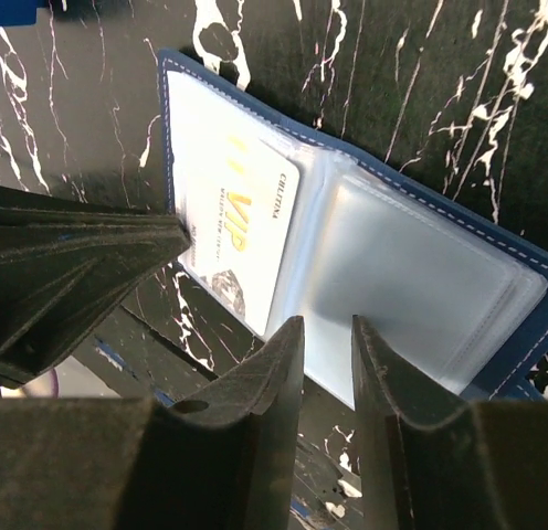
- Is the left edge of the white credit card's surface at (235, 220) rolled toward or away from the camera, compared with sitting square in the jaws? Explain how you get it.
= Normal (right, down, forward): x=-0.69, y=0.40, z=-0.60
Line between the fingertips: x=0.99, y=0.00, z=-0.13
Result: away from the camera
